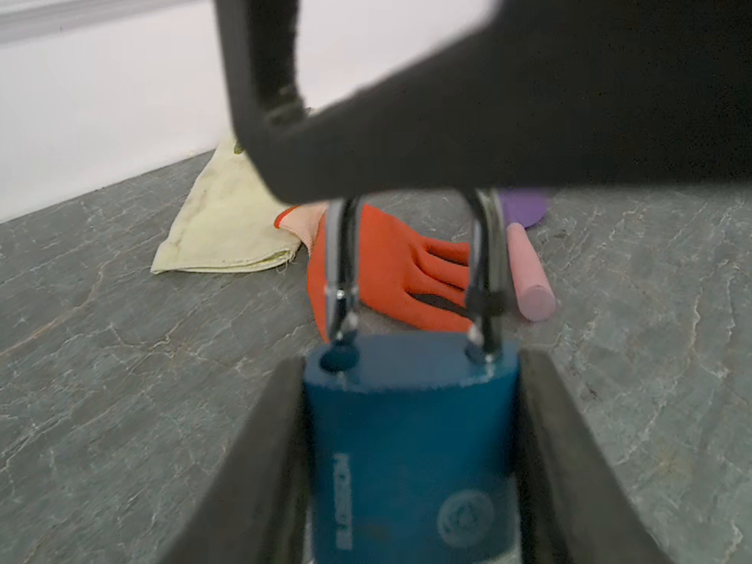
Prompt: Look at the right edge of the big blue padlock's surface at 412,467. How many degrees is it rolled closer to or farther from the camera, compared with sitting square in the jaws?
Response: 0 degrees.

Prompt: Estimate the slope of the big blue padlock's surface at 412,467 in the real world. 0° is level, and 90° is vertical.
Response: 67 degrees.

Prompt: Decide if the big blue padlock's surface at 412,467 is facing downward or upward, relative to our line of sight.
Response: Down.

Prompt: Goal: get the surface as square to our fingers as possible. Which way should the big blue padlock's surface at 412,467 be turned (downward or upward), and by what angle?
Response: Turn it 24 degrees down.

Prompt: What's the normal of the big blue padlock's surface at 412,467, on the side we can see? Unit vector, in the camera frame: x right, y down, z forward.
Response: x=-0.03, y=0.36, z=-0.93

